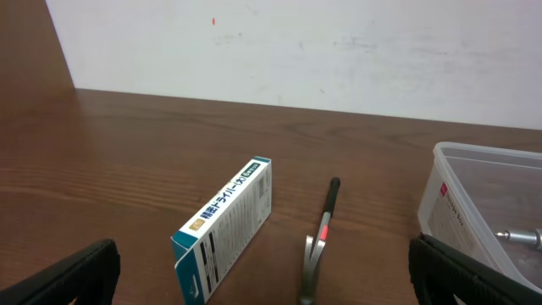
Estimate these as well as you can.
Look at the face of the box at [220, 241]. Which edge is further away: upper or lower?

Lower

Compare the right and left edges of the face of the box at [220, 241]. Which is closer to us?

Left

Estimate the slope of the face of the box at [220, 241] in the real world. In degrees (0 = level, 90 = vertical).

87°

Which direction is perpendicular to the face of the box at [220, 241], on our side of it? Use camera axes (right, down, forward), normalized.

x=0.90, y=0.22, z=-0.38

